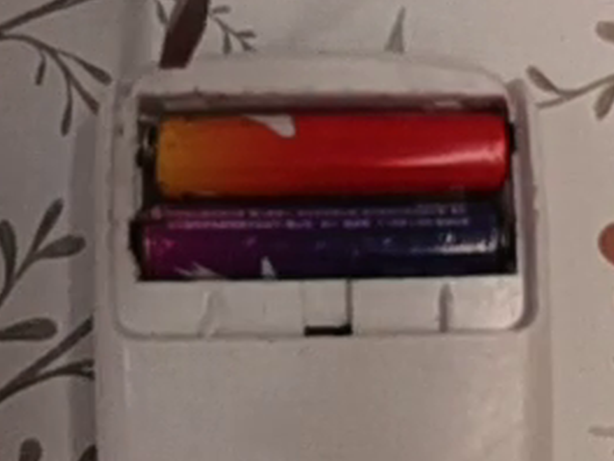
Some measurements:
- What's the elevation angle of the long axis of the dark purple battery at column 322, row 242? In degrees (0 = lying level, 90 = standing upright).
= 0 degrees
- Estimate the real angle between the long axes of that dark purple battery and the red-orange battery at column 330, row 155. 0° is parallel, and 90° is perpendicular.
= 3 degrees
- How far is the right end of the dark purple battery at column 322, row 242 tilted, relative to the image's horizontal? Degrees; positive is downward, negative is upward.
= 1
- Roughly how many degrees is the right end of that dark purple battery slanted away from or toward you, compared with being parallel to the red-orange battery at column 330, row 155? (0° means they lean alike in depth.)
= 1 degree toward
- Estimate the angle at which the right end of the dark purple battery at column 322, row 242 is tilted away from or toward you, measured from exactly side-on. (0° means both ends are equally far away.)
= 3 degrees away
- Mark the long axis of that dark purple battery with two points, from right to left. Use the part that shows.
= column 508, row 245 and column 136, row 238
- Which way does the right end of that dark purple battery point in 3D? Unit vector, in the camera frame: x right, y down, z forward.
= [1.00, 0.02, 0.02]
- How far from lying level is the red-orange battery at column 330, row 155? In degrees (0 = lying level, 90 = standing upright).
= 1 degree
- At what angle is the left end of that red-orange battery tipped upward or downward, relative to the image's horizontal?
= 2 degrees down
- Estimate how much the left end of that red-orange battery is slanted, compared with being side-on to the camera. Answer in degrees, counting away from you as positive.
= -4
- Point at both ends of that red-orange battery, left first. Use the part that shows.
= column 154, row 161 and column 507, row 150
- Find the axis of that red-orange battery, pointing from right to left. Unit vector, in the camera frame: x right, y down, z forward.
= [-1.00, 0.04, -0.04]
